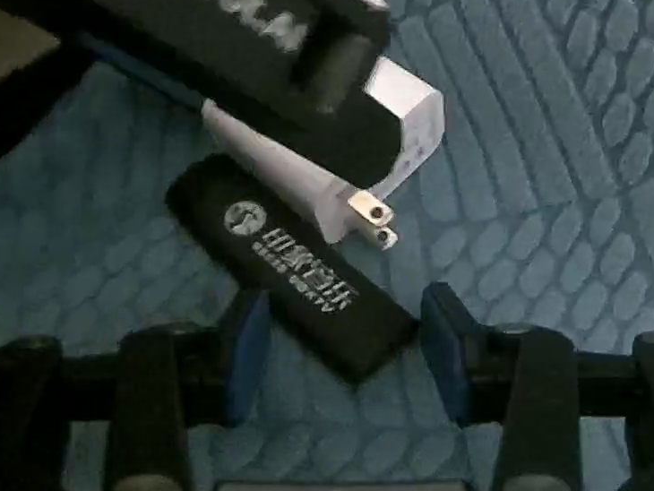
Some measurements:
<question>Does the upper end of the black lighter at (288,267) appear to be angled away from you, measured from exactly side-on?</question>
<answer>yes</answer>
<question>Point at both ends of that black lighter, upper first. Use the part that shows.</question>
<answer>(191,165) and (387,366)</answer>
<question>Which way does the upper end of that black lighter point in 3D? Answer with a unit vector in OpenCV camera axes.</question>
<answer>x=-0.66, y=-0.63, z=0.42</answer>
